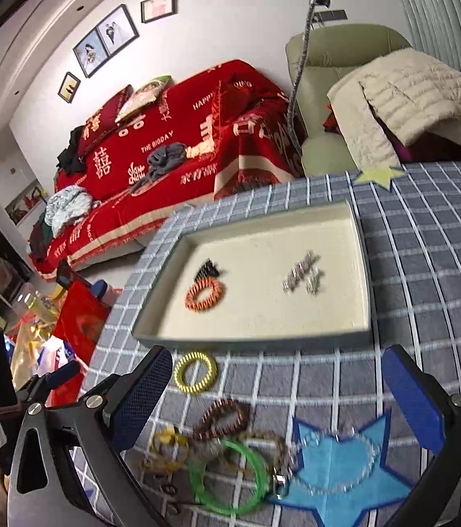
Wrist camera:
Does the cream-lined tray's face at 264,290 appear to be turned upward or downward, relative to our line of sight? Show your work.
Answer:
Normal (right, down, forward): x=-0.41, y=-0.69, z=-0.60
Result: up
